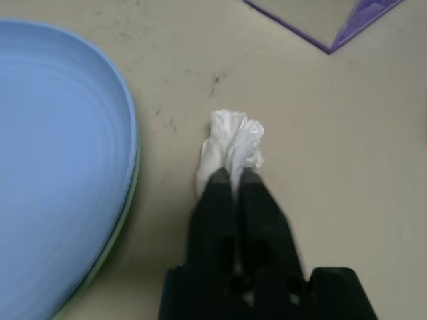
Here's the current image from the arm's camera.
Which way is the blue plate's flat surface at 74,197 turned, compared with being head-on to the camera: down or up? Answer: Up.
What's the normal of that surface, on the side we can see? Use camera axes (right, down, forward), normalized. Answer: (0.03, -0.36, -0.93)
